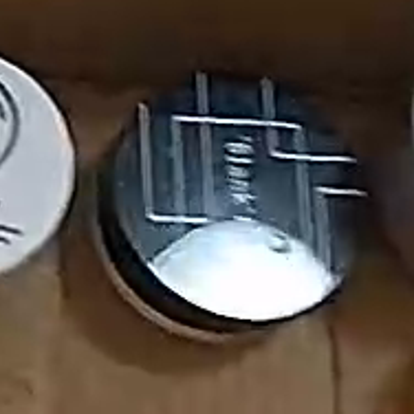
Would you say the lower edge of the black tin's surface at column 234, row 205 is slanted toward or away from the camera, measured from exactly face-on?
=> Toward the camera
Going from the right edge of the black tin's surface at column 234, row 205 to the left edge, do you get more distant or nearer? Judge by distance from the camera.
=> Nearer
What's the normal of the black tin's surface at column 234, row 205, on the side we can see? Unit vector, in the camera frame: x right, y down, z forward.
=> (0.22, -0.34, -0.91)
